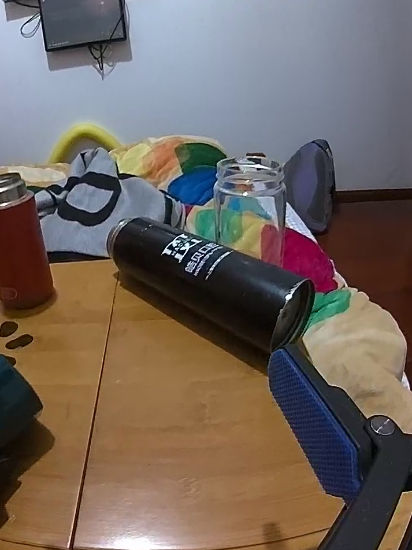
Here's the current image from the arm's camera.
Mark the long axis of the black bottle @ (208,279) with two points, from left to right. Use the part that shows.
(110,232) and (306,327)
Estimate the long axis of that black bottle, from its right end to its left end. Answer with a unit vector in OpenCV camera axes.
[-0.74, -0.35, 0.57]
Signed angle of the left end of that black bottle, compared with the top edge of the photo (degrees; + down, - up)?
-26
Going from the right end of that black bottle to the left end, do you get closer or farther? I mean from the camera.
Farther
